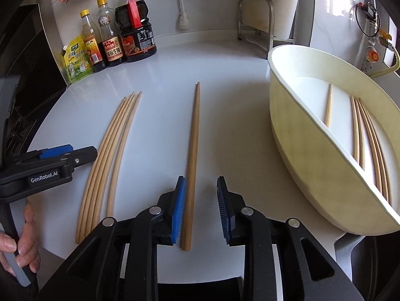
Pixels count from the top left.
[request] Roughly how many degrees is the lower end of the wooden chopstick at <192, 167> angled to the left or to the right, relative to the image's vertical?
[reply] Left by 4 degrees.
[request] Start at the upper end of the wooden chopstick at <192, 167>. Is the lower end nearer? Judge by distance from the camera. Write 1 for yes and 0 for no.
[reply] 1
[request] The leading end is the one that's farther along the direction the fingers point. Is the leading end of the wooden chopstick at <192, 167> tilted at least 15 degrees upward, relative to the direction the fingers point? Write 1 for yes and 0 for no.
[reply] 1
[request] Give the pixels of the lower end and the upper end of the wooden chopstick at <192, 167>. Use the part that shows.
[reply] <186, 251> and <199, 82>
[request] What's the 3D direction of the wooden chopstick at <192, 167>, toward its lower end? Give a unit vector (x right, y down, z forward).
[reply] [-0.04, 0.81, -0.58]
